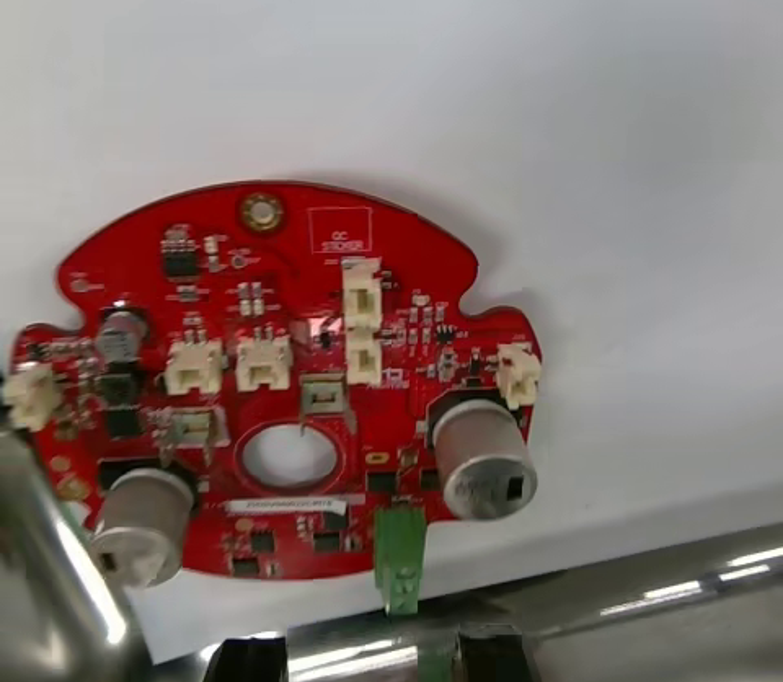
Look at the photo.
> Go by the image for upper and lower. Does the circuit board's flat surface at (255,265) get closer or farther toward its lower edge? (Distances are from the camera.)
farther
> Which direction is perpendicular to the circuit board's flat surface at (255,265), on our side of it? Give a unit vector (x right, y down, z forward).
x=0.13, y=0.54, z=-0.83
